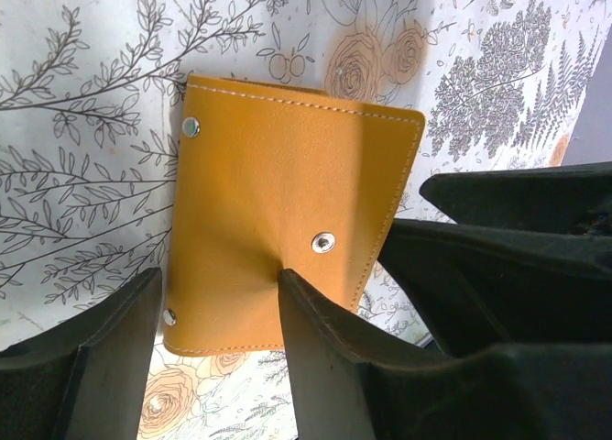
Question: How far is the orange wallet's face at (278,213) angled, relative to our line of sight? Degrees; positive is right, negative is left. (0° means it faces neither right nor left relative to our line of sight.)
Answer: 18

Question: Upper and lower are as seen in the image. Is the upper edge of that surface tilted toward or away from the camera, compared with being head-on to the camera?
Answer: Toward

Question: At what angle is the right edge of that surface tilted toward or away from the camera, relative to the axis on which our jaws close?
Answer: 9 deg away

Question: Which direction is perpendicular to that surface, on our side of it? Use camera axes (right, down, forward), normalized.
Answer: x=0.33, y=0.42, z=-0.85

